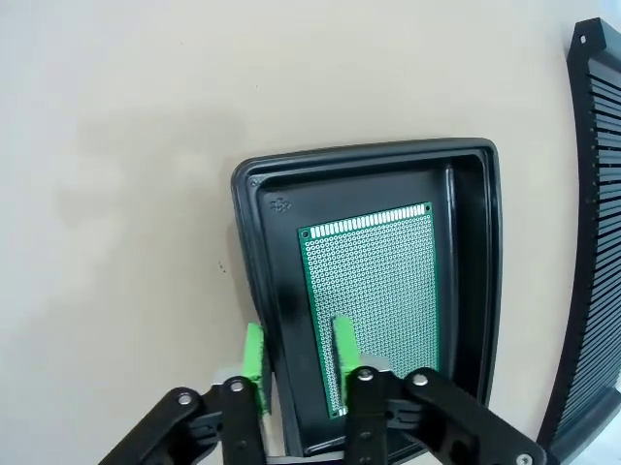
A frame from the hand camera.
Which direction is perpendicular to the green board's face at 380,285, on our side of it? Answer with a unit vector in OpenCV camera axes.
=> [0.32, 0.15, -0.93]
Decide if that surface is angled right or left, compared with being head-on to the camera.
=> Right.
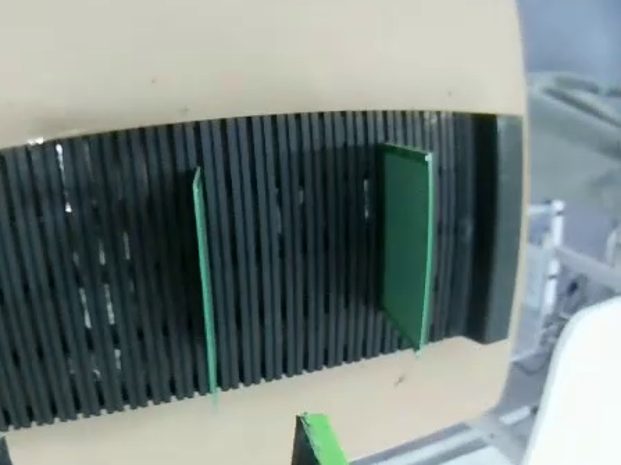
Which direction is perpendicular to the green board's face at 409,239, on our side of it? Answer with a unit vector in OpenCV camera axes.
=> [-0.97, 0.08, -0.21]
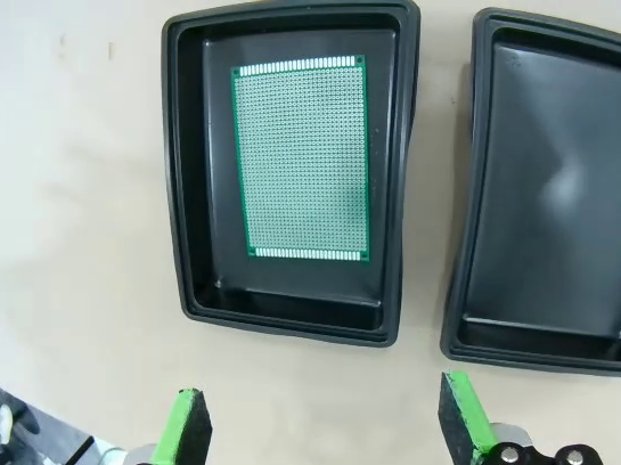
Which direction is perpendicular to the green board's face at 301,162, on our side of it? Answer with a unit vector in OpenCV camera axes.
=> [-0.29, 0.30, -0.91]
